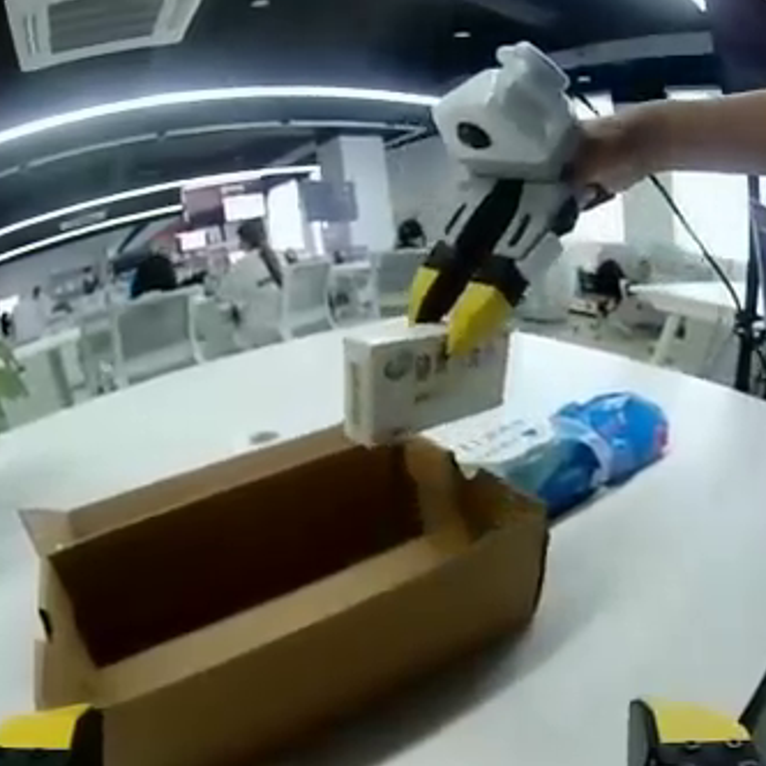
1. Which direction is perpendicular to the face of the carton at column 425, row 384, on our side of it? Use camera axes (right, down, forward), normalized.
(0.55, 0.26, -0.79)
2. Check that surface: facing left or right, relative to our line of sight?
right
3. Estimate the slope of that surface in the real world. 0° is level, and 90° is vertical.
87 degrees
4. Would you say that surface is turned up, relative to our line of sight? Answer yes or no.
no
